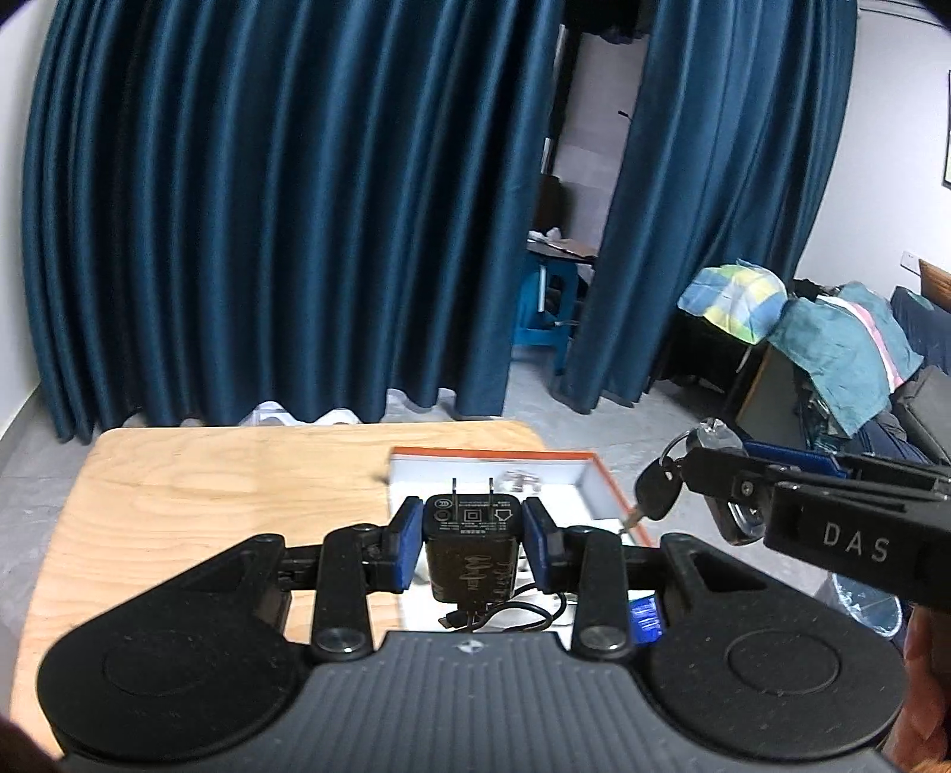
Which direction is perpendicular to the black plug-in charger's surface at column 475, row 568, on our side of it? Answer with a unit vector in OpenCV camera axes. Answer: [-0.02, 0.38, -0.92]
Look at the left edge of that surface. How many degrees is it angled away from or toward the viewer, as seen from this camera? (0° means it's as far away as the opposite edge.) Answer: Away from the viewer by 1°
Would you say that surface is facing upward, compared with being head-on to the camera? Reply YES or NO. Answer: NO
